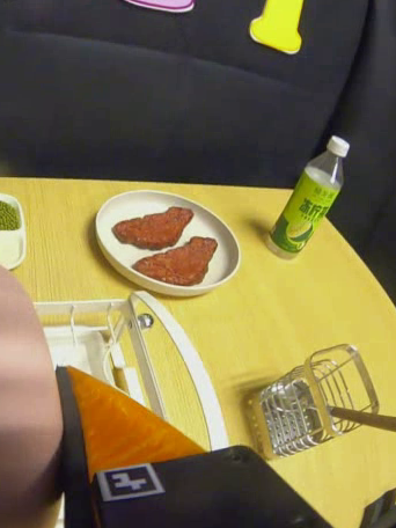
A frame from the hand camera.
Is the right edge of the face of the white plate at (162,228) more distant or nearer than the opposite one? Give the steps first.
Normal (right, down, forward): (0.34, -0.65, -0.68)
Result: More distant.
